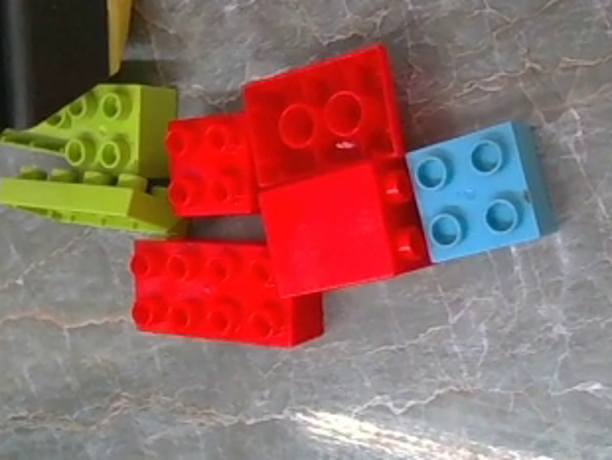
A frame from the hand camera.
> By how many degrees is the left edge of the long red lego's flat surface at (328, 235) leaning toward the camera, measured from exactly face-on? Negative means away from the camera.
-30
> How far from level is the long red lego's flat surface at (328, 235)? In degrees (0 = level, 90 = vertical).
1 degree
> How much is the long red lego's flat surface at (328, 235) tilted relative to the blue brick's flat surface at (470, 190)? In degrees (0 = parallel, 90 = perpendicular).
1 degree
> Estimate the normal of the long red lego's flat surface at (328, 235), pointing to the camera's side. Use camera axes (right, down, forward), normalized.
(-0.52, 0.07, -0.85)
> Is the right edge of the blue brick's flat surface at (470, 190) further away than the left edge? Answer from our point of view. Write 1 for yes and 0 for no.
0
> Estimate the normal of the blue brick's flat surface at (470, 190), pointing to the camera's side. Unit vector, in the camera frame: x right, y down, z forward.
(-0.51, 0.05, -0.86)
